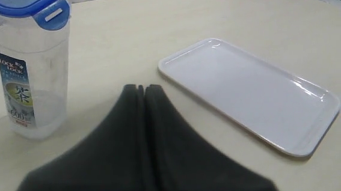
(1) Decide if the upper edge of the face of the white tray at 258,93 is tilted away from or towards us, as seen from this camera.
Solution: away
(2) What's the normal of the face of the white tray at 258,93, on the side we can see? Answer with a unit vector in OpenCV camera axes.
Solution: x=0.11, y=-0.77, z=-0.62
